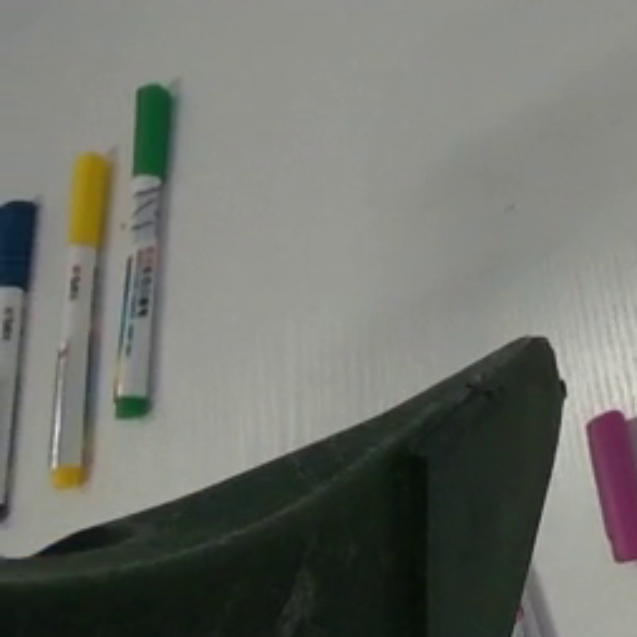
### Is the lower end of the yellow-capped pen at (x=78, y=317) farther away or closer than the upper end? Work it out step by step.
Ends: lower (x=65, y=486); upper (x=91, y=154)
Axis, upper to lower (right, down, forward): [0.02, 0.95, -0.30]
Result: Closer

